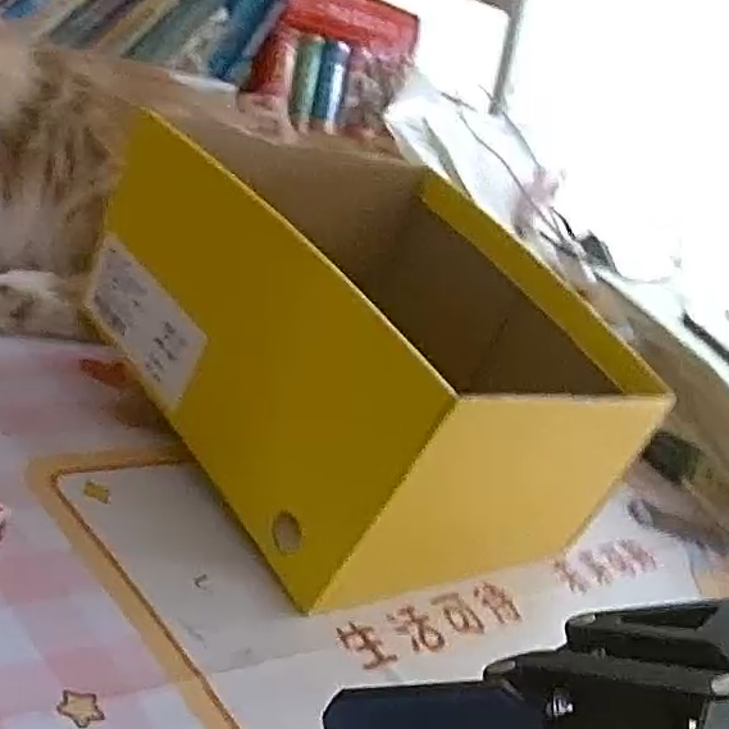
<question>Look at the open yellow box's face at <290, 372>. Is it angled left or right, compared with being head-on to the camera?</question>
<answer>left</answer>
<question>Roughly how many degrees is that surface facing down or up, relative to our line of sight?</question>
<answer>down by 2°</answer>
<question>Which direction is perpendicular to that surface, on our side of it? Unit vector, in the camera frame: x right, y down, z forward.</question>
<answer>x=-0.64, y=0.01, z=-0.77</answer>
